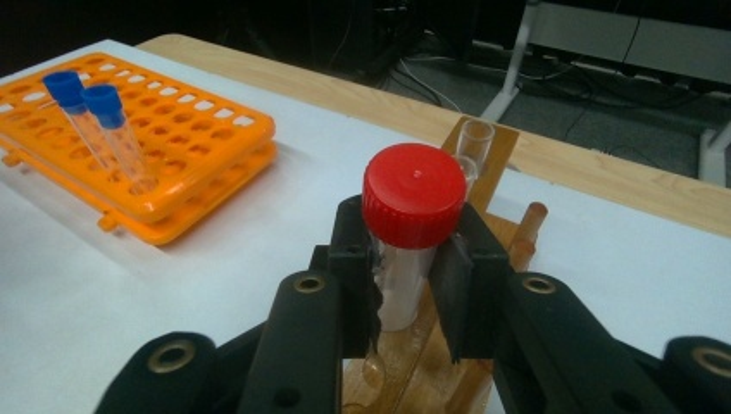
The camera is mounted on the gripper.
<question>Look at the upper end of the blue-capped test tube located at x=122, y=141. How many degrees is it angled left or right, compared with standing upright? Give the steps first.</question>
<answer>Ends: upper x=95, y=85; lower x=146, y=192
Axis, lower to upper (right, down, forward): (0.06, -0.71, -0.71)
Up: (0.00, -0.70, -0.71)
Result: right by 3°</answer>
